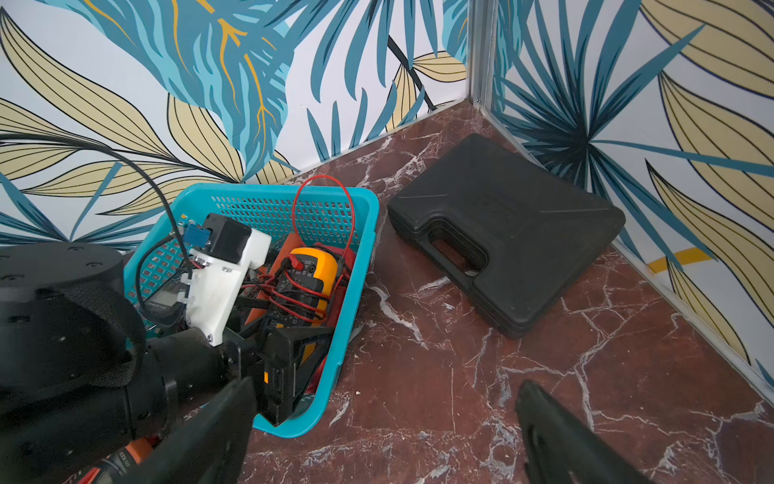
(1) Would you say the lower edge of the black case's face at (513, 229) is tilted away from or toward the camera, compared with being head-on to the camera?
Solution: toward the camera
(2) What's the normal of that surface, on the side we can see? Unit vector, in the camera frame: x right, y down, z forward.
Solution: x=-0.20, y=-0.52, z=-0.83
